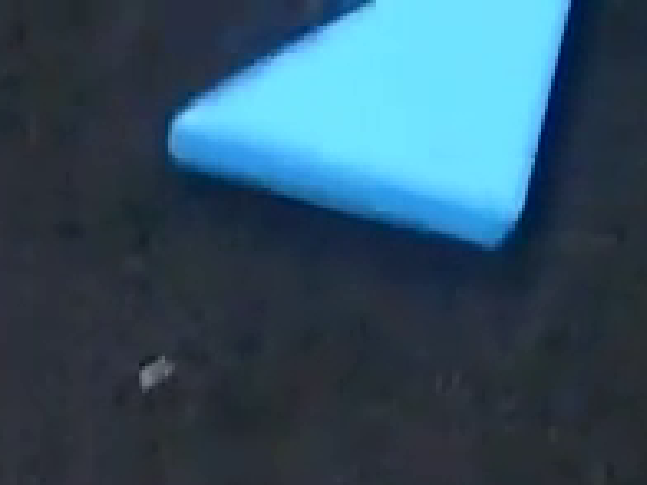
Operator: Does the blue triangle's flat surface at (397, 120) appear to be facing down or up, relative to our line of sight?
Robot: Up.
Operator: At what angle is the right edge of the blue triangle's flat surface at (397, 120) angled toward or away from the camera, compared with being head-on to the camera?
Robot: 7 degrees away from the camera.
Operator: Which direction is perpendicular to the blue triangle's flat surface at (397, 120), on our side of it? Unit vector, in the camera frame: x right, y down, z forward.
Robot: [0.06, -0.32, -0.95]
